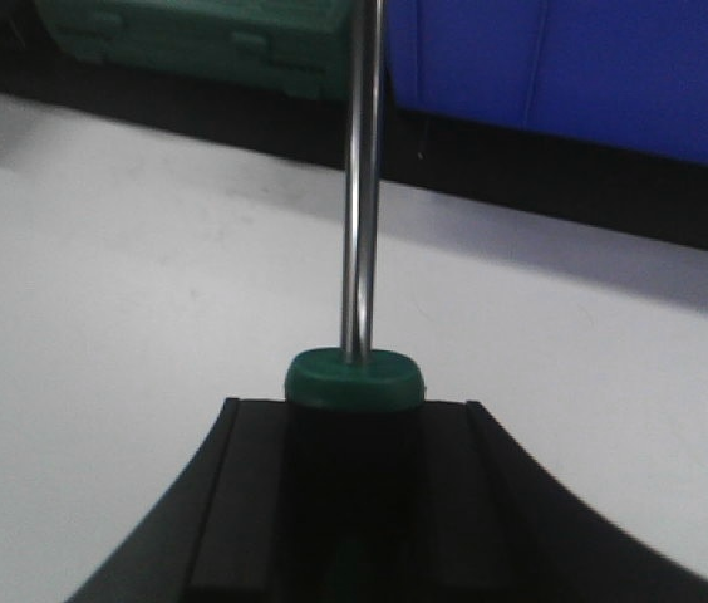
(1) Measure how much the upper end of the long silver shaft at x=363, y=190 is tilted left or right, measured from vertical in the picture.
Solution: 1° right
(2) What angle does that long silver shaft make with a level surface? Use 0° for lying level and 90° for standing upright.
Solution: 35°
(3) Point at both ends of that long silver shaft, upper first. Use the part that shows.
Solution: x=368, y=0 and x=359, y=363
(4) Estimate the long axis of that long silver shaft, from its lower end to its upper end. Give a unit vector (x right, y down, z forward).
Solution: (0.02, -1.00, -0.04)
